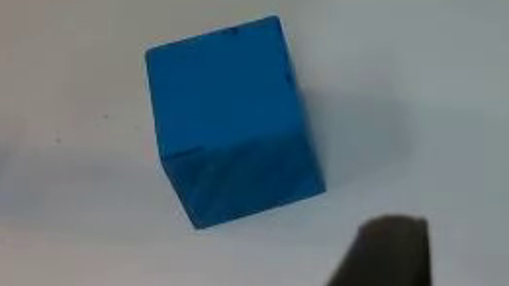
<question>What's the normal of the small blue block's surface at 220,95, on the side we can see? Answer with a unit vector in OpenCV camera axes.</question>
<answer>(-0.20, -0.53, -0.82)</answer>
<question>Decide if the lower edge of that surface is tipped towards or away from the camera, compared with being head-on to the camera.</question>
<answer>towards</answer>
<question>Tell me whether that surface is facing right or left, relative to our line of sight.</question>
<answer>left</answer>
